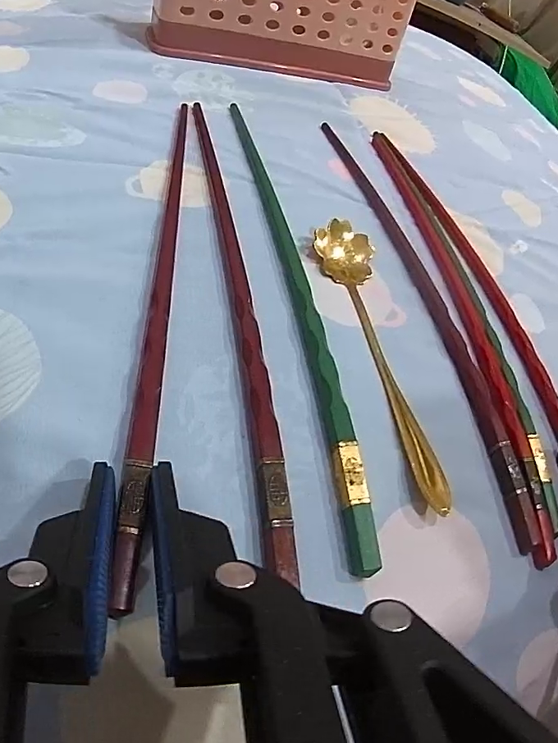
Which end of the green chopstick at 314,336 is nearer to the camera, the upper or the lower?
lower

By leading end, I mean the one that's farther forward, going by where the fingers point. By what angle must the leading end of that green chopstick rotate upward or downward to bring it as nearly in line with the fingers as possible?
turn it down by 39°

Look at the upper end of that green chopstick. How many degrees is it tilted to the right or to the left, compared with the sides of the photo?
left by 16°

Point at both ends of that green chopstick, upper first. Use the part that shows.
231,104 and 367,576

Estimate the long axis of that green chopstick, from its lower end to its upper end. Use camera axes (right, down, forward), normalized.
[-0.19, -0.84, 0.51]

